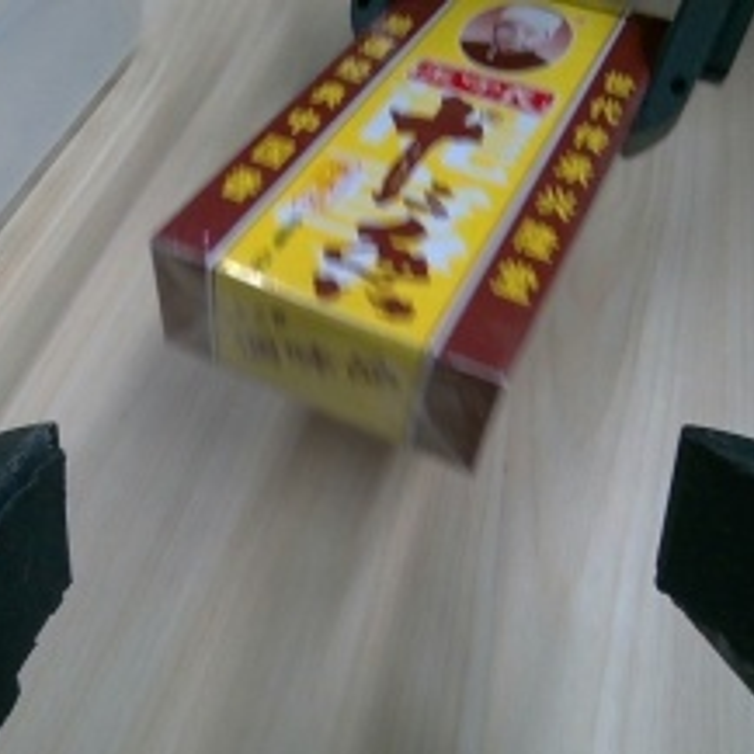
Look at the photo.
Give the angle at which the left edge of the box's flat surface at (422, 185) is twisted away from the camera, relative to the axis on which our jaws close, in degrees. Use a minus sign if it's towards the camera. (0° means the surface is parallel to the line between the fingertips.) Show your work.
Normal (right, down, forward): [0.10, -0.62, -0.78]
Line between the fingertips: [0.99, 0.00, 0.10]
Result: -1

